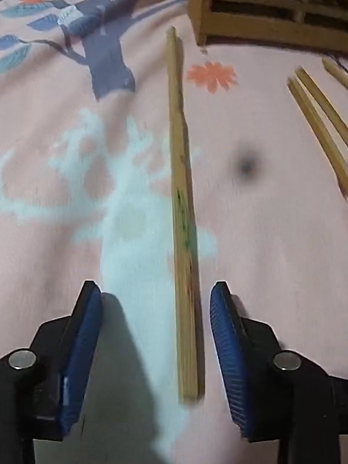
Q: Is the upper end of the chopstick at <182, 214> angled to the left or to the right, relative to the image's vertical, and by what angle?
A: Left by 3°
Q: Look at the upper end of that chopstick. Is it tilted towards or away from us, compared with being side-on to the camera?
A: Away
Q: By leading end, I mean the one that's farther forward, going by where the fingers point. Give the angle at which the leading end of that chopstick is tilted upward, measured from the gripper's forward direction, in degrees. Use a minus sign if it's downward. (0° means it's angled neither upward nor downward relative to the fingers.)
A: 41
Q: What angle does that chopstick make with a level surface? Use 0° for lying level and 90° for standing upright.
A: 0°
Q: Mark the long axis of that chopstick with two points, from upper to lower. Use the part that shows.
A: <170, 27> and <189, 402>
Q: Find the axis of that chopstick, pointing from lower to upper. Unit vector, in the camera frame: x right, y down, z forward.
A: (-0.03, -0.87, 0.49)
